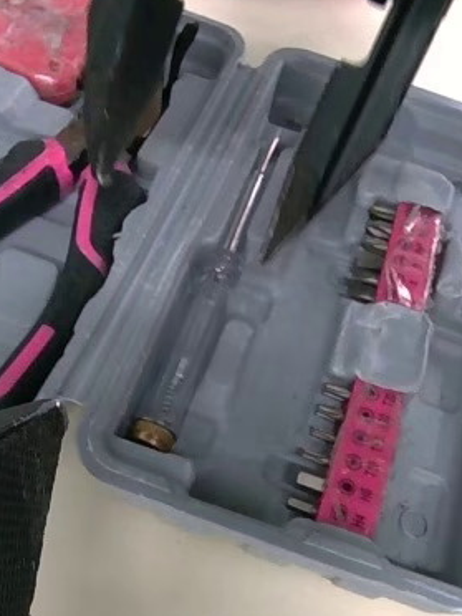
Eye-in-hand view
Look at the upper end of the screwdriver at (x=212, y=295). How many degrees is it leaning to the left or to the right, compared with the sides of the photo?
To the right by 22 deg

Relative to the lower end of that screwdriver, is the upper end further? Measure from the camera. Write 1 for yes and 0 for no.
1

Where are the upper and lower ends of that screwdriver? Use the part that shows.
(x=275, y=135) and (x=152, y=448)

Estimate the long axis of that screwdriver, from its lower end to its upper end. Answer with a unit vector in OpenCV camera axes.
(0.30, -0.79, 0.53)

